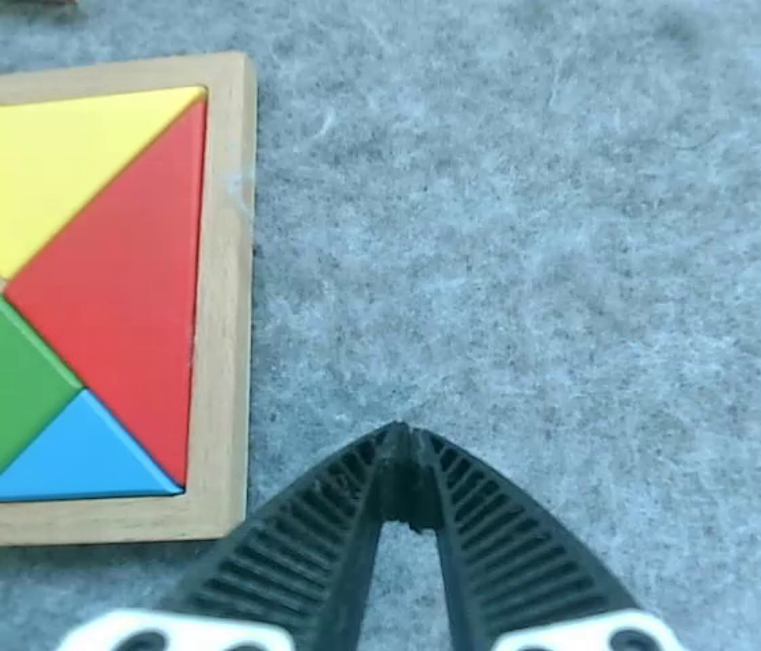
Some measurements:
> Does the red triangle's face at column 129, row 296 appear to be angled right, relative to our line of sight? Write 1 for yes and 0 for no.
0
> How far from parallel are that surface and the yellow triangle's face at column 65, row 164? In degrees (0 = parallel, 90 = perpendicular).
1°
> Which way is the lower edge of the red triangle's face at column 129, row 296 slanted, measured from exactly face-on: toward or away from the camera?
toward the camera
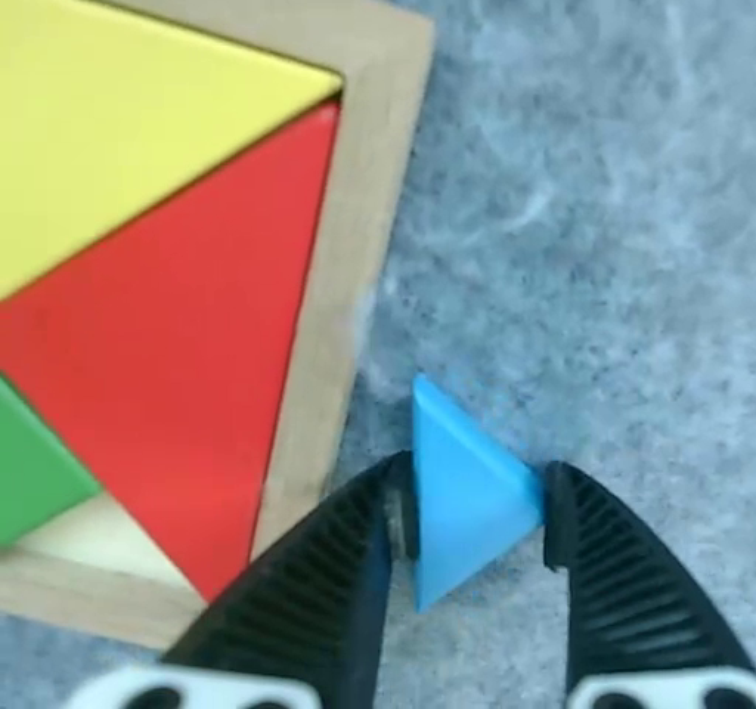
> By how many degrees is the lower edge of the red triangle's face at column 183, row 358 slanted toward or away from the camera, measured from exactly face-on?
24° away from the camera
